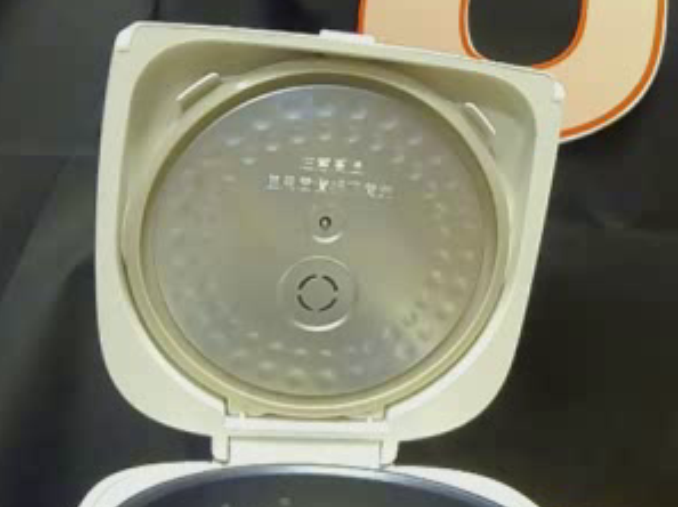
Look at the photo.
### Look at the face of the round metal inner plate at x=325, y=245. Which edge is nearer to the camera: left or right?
Left.

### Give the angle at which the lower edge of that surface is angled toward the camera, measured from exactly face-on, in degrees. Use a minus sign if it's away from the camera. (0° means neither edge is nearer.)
-15

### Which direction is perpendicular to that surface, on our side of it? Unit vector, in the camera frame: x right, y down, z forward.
[0.16, 0.27, -0.95]

